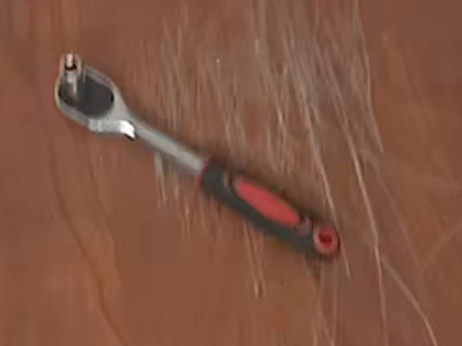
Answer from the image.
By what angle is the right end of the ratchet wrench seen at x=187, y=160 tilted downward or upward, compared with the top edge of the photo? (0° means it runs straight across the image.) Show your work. Ends: right x=338, y=252; left x=53, y=78
Result: 31 degrees down.
